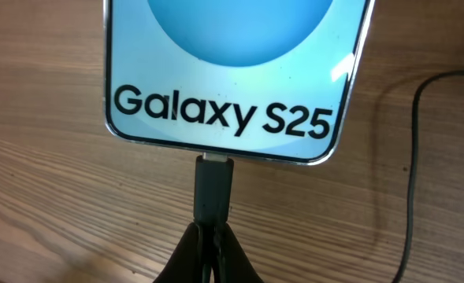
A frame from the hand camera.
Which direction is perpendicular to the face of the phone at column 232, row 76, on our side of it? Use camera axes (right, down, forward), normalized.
x=0.00, y=0.26, z=-0.97
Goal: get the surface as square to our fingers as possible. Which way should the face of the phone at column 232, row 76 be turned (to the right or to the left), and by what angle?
turn it 4° to the right
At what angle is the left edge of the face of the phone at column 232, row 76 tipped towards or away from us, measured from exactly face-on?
0°
